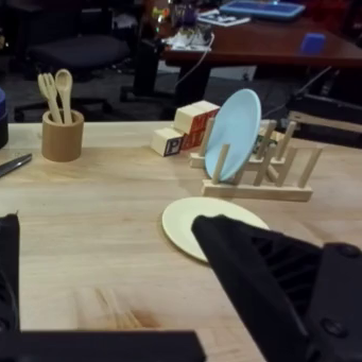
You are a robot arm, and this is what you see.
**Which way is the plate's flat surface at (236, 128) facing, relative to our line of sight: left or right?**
Left

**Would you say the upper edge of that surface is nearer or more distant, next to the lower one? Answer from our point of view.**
More distant

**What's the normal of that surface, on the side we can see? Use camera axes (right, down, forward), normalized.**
x=-0.89, y=-0.19, z=-0.41

